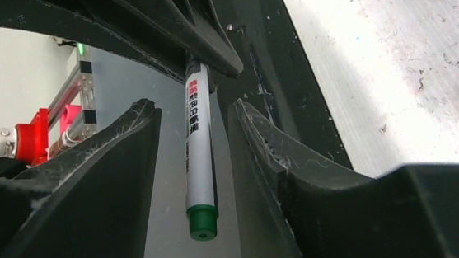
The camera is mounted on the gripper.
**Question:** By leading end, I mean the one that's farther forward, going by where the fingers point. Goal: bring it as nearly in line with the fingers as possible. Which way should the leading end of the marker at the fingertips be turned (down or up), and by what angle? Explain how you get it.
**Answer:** Ends: upper (195, 57); lower (202, 240)
Axis, lower to upper (right, down, forward): x=-0.09, y=-0.69, z=0.72
Fingers: x=-0.05, y=-0.87, z=0.49
Result: Turn it up by 17°.

